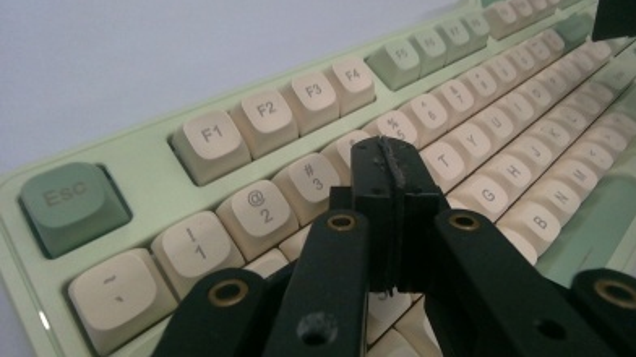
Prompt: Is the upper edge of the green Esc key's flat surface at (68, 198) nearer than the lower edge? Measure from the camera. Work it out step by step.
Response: Normal (right, down, forward): x=0.34, y=-0.34, z=-0.88
Result: nope

